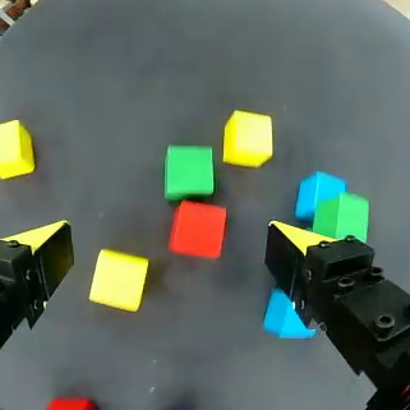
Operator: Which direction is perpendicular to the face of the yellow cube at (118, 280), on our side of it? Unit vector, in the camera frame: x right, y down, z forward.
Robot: (0.22, -0.16, -0.96)
